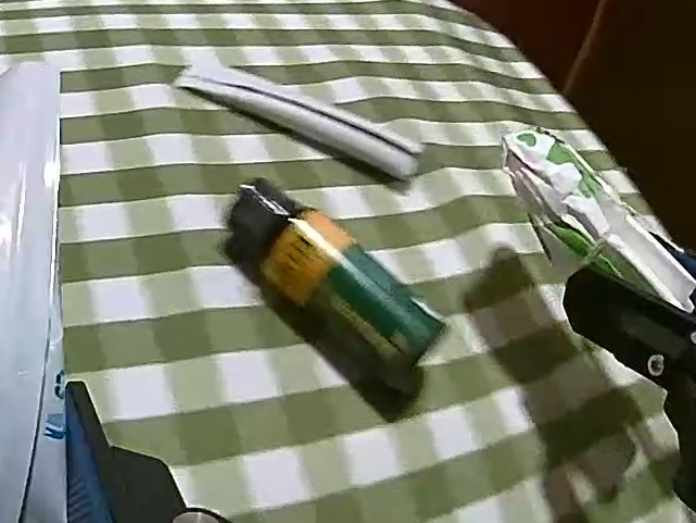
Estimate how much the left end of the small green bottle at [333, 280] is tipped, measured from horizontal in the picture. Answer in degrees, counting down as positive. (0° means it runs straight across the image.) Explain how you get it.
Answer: Ends: left [232, 200]; right [430, 363]
Result: -39
